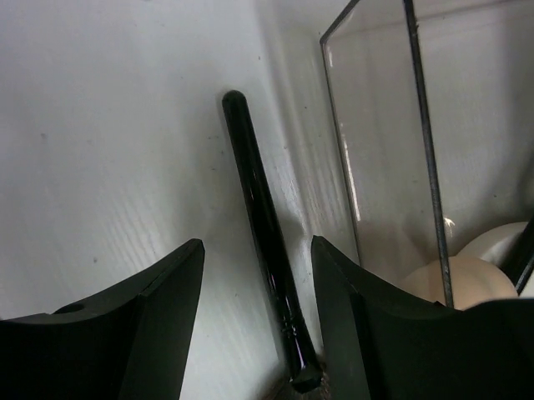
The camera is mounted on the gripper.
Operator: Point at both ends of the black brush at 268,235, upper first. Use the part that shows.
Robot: 229,91 and 310,392
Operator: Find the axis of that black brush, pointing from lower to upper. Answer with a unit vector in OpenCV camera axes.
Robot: x=-0.25, y=-0.96, z=-0.16
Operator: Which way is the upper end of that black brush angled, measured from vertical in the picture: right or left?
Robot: left
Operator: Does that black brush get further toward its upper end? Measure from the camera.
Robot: no
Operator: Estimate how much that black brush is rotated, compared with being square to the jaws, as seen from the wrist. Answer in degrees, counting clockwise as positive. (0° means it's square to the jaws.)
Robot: -18
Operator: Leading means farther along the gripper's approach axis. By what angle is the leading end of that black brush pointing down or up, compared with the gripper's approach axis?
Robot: 50 degrees up
